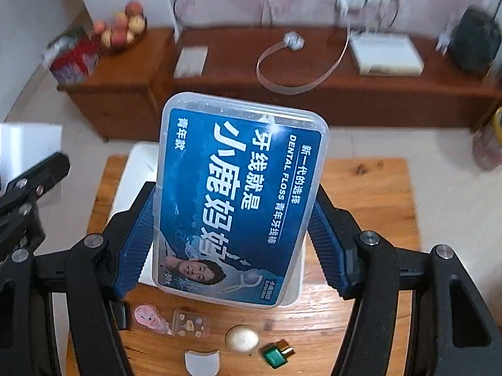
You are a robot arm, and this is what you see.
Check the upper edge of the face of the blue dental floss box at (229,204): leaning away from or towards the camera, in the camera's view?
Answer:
towards
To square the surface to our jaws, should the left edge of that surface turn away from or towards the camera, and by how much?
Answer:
turn it 5° towards the camera
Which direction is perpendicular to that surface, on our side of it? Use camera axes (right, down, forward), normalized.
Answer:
(-0.01, 0.35, -0.94)
